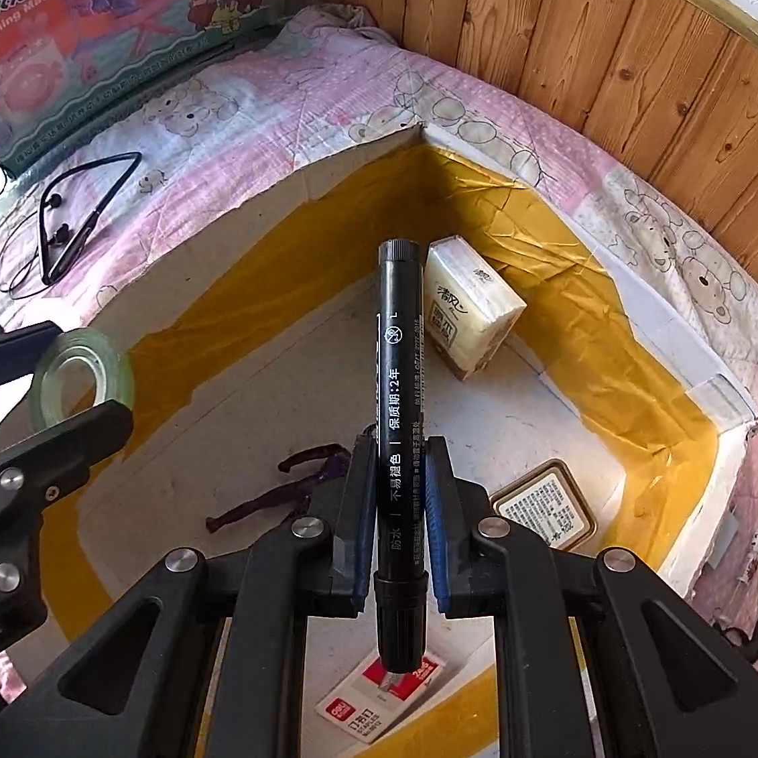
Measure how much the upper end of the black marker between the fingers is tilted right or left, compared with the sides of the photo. 0 deg
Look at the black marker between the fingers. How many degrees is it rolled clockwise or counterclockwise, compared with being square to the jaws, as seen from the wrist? 0 deg
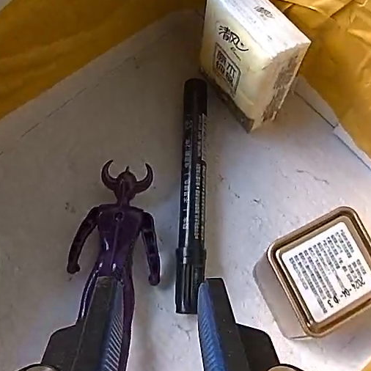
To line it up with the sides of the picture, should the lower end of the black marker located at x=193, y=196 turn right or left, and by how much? Turn it 2 deg right
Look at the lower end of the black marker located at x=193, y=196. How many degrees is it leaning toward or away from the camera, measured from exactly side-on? 20 deg toward
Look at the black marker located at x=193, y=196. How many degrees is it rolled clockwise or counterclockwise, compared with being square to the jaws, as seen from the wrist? 4 deg clockwise
